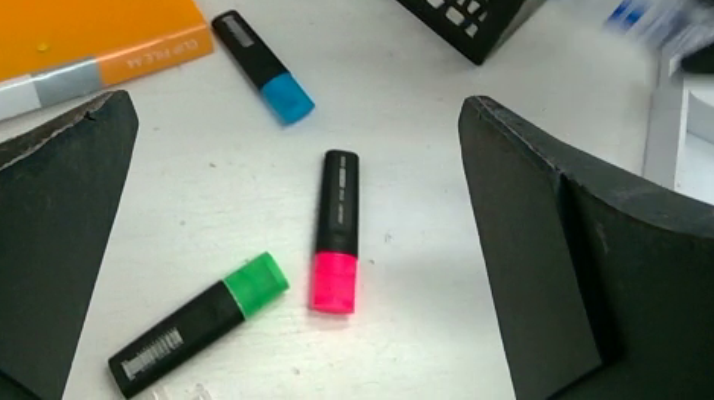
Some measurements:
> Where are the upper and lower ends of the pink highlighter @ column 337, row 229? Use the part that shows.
column 343, row 150 and column 331, row 314
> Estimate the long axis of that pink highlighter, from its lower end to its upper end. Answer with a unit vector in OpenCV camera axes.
(0.05, -0.91, 0.41)
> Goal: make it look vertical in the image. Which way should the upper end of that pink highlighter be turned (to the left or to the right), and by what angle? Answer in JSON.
{"turn": "left", "degrees": 4}
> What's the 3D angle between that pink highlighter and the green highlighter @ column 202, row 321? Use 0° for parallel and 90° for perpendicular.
50°
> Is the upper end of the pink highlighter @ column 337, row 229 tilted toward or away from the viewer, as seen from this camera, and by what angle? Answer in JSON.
{"direction": "away", "degrees": 22}
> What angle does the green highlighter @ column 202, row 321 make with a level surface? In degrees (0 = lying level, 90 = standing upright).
2°
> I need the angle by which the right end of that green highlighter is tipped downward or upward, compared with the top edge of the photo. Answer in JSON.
{"direction": "up", "degrees": 33}
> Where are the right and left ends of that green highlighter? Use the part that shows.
column 281, row 269 and column 114, row 379
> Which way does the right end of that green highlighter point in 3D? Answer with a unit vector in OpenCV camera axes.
(0.79, -0.50, 0.36)
